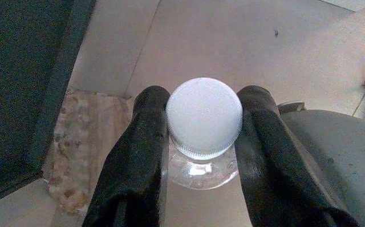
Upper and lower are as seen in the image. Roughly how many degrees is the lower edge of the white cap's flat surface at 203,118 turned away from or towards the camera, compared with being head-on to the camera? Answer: 2° towards the camera
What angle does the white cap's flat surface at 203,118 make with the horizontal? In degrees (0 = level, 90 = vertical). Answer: 19°
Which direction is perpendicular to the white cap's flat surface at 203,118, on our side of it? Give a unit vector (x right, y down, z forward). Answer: [-0.06, -0.06, -1.00]
